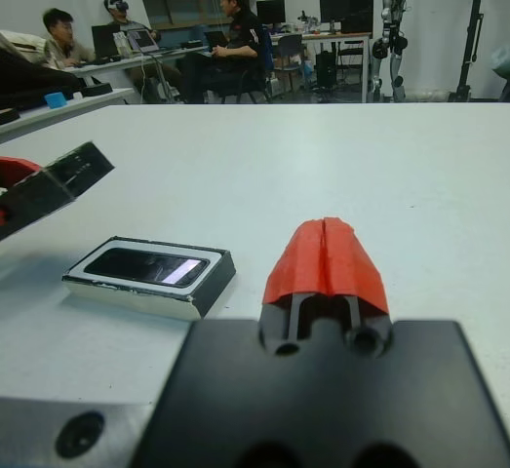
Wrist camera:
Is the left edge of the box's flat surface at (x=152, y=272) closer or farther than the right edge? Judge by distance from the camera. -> Farther.
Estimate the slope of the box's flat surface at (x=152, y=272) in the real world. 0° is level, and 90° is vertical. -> 1 degree.
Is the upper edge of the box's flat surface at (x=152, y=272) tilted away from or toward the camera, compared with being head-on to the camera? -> Away.
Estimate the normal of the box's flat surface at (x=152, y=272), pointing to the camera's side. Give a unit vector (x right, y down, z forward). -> (-0.19, -0.82, -0.54)
